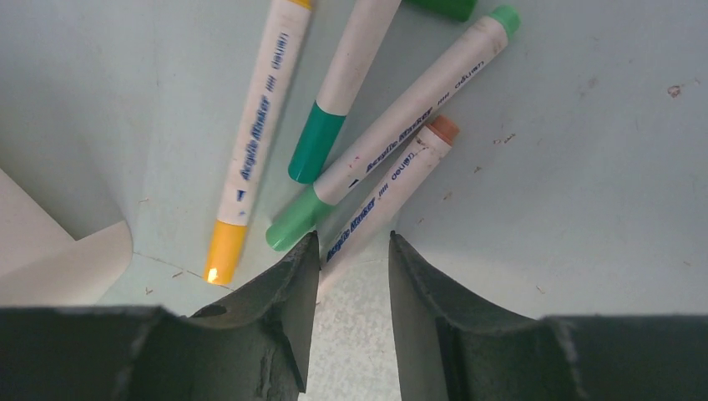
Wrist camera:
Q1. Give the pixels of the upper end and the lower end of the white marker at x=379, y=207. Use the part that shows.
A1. x=451, y=121 and x=309, y=291

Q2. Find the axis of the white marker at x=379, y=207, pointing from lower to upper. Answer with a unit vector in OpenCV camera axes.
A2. (0.58, -0.73, -0.37)

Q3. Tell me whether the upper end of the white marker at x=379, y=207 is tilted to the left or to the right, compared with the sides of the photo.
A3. Right

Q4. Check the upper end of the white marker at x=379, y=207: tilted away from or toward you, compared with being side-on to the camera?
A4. Toward

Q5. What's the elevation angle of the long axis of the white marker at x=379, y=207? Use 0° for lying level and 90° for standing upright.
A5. 5°

